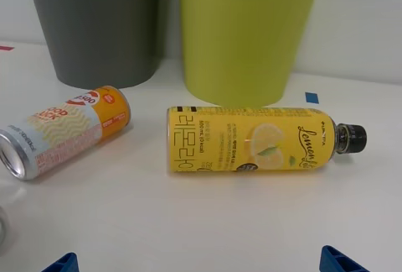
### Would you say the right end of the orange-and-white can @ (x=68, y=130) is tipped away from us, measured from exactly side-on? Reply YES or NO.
YES

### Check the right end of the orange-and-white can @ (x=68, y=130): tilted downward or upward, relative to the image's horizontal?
Upward.

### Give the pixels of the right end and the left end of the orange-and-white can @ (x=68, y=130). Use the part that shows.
(x=126, y=100) and (x=4, y=163)

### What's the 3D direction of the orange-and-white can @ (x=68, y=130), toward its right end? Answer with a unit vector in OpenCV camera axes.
x=0.55, y=-0.43, z=0.71

